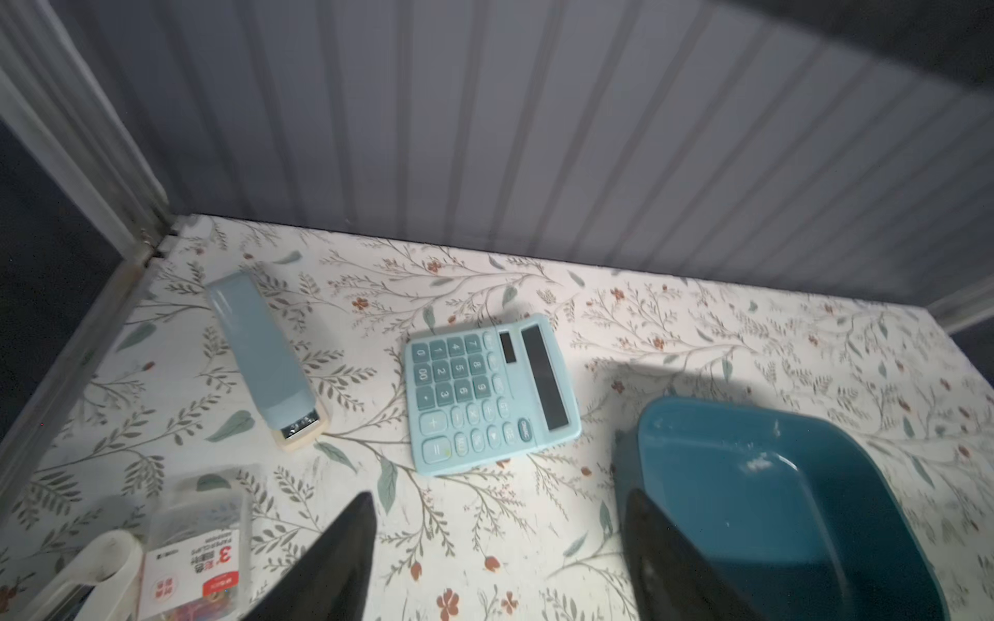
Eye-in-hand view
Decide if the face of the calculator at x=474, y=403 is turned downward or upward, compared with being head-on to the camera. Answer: Upward
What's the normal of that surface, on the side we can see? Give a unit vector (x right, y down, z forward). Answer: x=0.10, y=-0.55, z=-0.83
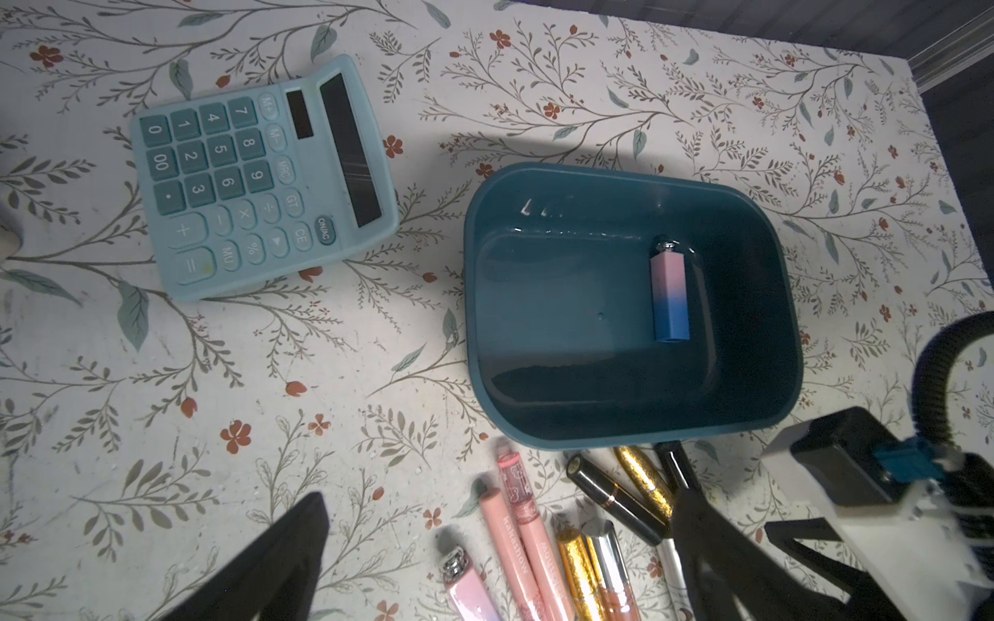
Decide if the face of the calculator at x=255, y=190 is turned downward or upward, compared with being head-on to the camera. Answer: Upward
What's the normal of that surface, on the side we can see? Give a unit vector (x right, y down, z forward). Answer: x=0.14, y=-0.16, z=-0.98
